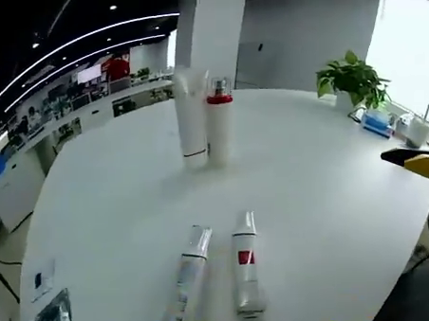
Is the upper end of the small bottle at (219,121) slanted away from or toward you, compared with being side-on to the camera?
Toward

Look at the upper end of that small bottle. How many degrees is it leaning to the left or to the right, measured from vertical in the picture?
1° left

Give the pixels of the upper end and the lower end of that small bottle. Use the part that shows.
(219,78) and (221,165)

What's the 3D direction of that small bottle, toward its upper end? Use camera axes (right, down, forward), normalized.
[-0.08, -0.90, -0.43]

